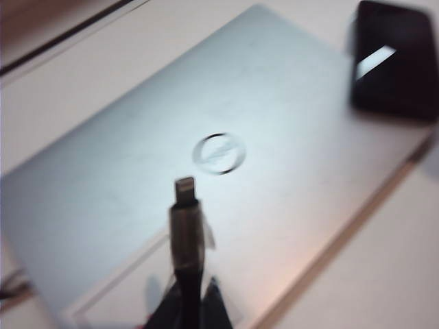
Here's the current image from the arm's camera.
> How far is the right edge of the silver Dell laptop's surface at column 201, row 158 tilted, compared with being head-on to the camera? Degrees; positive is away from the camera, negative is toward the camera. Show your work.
Normal (right, down, forward): (-0.05, -0.47, -0.88)
Result: -6
